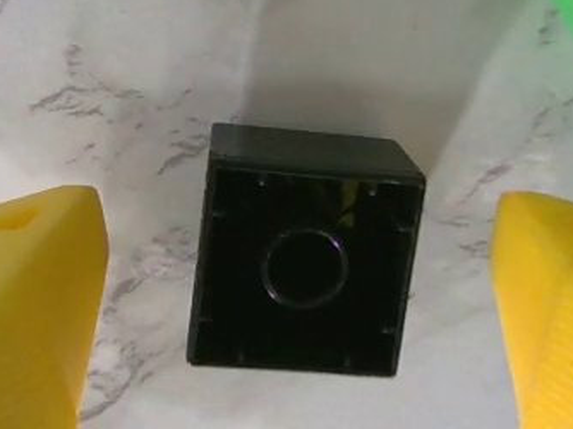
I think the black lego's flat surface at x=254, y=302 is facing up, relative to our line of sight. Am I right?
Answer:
no
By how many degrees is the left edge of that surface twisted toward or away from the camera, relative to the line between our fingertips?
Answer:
toward by 9°
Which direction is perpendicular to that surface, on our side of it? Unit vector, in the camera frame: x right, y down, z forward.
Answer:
(0.13, 0.37, -0.92)
